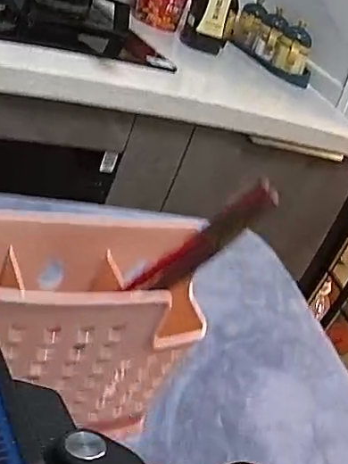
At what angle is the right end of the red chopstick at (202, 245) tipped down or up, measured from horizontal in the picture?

up by 37 deg

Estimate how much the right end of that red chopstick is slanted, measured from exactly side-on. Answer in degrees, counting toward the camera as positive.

19

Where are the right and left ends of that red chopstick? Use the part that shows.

(273, 189) and (128, 298)

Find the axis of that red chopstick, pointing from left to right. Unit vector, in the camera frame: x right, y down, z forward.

x=0.76, y=-0.55, z=-0.34

